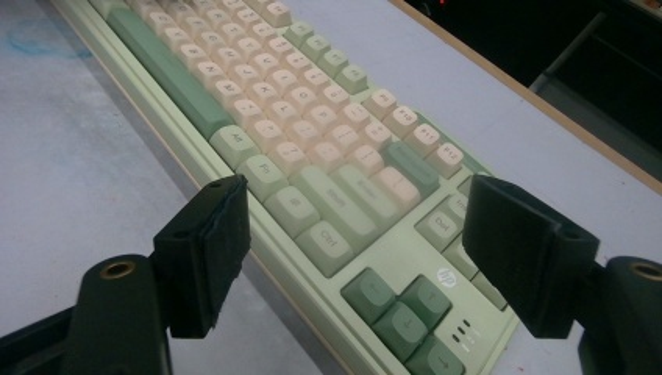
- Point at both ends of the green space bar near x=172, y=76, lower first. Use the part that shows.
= x=220, y=132 and x=114, y=8
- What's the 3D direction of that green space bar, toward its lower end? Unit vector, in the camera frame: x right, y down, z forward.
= x=0.65, y=0.69, z=-0.32
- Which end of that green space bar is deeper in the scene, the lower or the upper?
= Upper.
